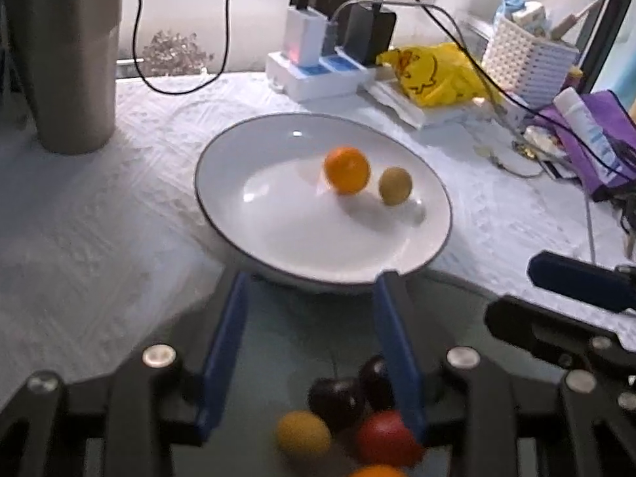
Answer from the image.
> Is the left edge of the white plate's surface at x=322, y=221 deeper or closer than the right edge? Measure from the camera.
Closer
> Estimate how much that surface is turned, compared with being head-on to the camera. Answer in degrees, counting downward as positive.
-45
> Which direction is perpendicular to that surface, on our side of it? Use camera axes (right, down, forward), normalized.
(0.19, -0.66, -0.72)
